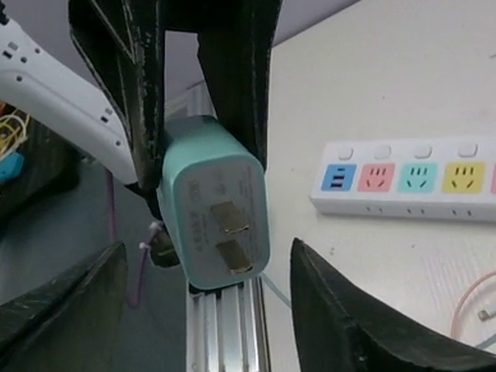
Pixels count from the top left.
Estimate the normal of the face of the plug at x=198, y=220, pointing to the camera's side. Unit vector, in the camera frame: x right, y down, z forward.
x=0.30, y=0.28, z=-0.91

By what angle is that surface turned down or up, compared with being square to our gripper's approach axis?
up by 33 degrees

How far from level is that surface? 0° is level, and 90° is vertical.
72 degrees

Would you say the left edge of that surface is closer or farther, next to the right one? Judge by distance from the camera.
closer

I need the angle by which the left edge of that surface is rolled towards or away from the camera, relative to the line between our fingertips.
towards the camera by 16 degrees

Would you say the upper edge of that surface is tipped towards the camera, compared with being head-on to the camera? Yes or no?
yes

